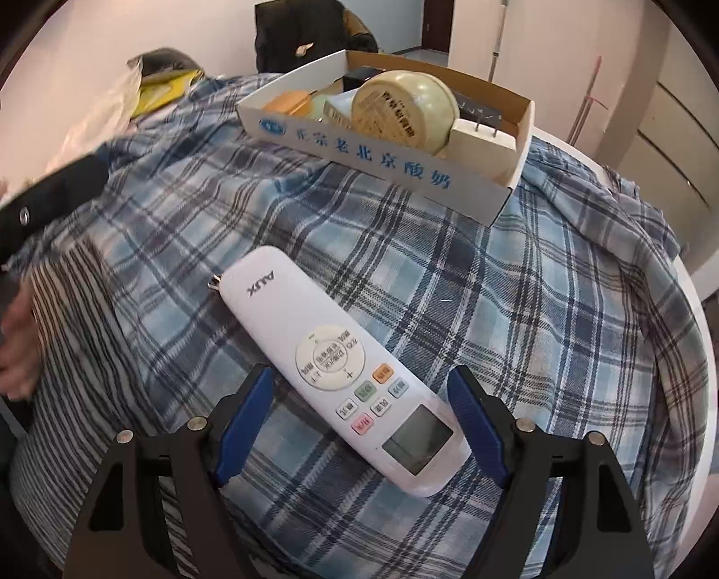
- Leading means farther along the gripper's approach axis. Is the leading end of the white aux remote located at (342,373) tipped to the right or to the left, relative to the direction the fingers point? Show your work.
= Ends: upper (240,259); lower (453,476)
Axis, lower to upper (right, down, forward): (-0.70, -0.64, 0.33)
Fingers: (-0.01, -0.24, 0.97)
Result: left
